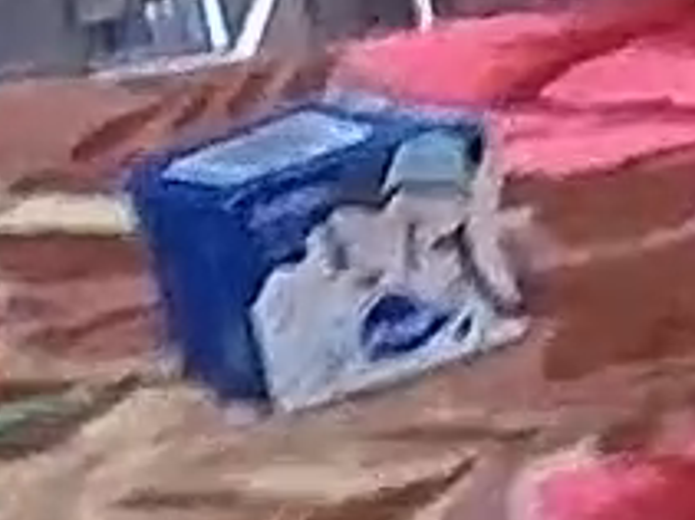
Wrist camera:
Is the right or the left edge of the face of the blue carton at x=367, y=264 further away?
Right

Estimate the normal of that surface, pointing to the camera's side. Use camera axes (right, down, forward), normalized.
x=0.53, y=0.09, z=-0.84

